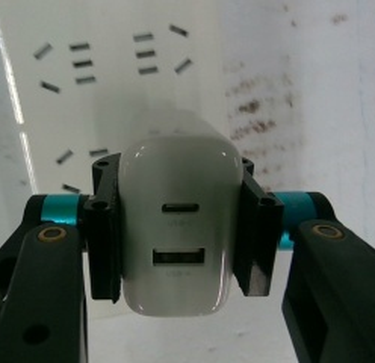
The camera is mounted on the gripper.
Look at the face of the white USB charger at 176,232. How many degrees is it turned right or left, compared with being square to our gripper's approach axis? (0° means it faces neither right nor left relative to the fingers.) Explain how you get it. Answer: Normal (right, down, forward): (0.12, 0.28, -0.95)
Fingers: (-0.15, -0.31, 0.94)
Result: Left by 2°.
